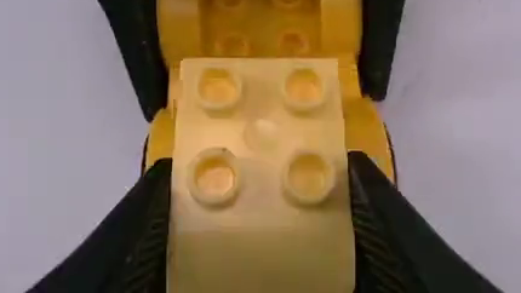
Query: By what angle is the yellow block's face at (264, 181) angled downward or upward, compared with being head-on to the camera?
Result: 10 degrees up
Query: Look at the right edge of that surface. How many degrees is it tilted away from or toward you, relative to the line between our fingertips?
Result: 0 degrees
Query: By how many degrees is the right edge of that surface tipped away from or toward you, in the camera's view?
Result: 1 degree toward
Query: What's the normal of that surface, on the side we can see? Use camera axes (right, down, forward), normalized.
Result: (-0.02, -0.24, -0.97)
